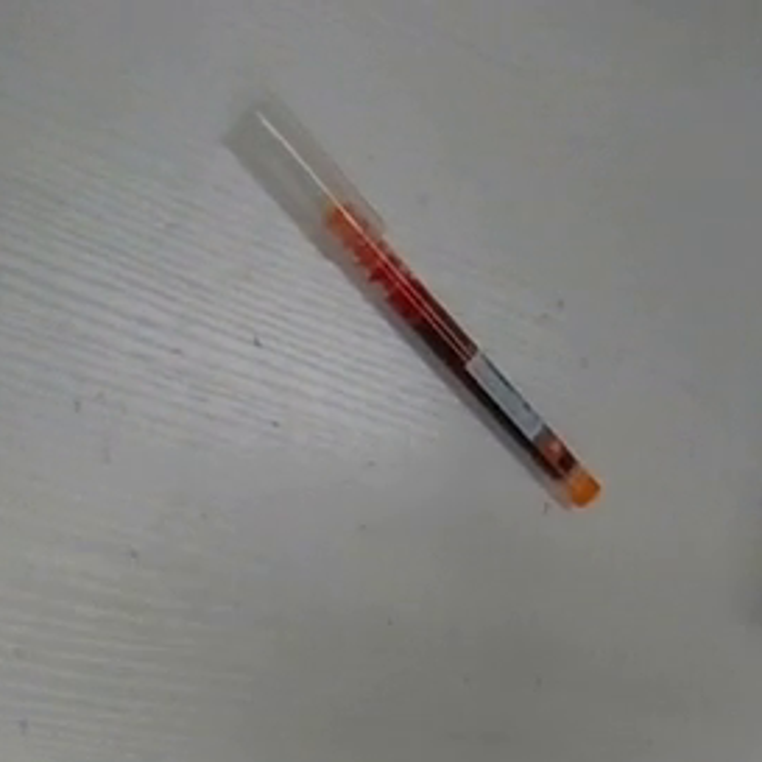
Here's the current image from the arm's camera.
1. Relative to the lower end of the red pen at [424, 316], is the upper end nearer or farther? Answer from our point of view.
nearer
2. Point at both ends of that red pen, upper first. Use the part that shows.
[245, 117] and [590, 501]
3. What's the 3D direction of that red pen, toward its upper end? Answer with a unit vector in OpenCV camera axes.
[-0.68, -0.70, -0.22]
